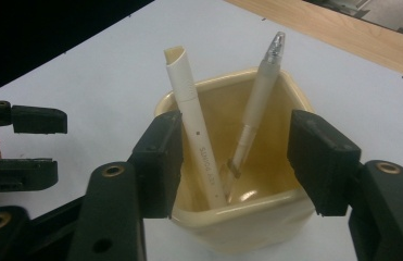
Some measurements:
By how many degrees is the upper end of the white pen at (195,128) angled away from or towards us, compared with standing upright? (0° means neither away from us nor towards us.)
Away from us by 32 deg
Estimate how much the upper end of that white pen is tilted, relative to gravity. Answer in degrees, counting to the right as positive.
5
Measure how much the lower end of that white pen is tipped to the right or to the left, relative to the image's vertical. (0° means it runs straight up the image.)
To the right by 17 deg
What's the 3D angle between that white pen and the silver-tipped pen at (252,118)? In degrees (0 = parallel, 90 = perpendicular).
27 deg
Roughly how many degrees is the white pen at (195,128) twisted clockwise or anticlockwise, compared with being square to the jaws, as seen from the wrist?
Anticlockwise by 14 deg
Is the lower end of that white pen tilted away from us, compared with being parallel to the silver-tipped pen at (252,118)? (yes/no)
No
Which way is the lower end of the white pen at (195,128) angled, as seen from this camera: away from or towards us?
Away from us
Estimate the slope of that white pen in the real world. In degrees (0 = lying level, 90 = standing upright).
57 deg
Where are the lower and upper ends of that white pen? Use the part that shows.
(219,208) and (171,47)
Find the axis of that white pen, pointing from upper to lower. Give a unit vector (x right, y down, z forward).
[0.26, 0.89, 0.37]
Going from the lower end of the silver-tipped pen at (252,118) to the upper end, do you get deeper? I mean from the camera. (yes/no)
No
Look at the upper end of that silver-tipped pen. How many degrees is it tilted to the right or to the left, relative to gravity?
To the right by 21 deg
